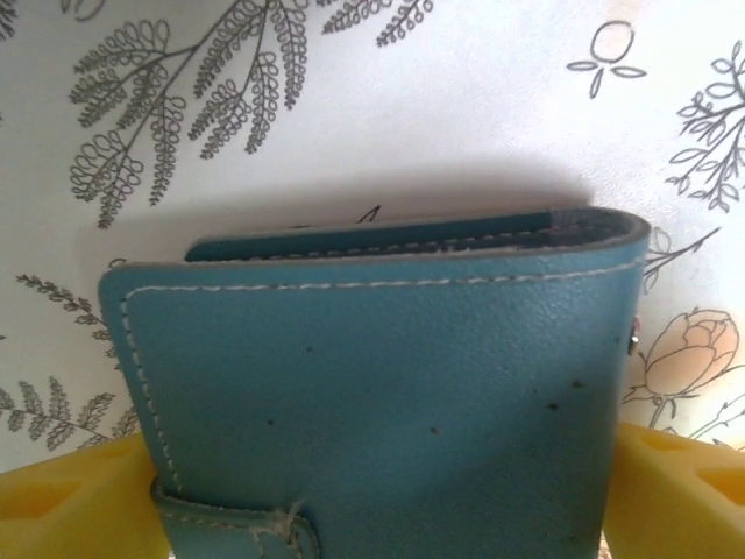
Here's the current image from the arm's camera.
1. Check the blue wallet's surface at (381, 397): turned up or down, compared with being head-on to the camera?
down
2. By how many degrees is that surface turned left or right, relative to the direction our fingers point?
3 degrees left
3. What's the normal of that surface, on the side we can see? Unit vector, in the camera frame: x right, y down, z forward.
(-0.07, 0.34, -0.94)
